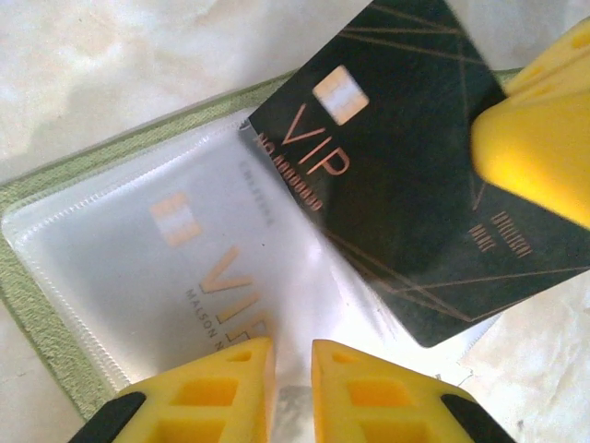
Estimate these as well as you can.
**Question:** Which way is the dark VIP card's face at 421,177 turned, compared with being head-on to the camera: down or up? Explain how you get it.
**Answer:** Normal (right, down, forward): [-0.21, 0.31, -0.93]
Result: Down

